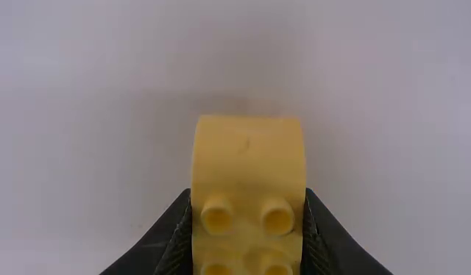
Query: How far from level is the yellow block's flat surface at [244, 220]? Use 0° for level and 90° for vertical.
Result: 11 degrees
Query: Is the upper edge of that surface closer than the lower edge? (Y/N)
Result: Y
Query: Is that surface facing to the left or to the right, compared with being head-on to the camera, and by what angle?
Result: 1 degree left
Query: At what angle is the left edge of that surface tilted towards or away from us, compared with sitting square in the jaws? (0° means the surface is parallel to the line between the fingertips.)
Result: 1 degree away
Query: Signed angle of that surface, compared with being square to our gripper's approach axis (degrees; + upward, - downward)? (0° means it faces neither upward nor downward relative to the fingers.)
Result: 27
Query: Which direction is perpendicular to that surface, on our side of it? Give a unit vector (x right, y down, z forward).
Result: [-0.05, 0.11, -0.99]
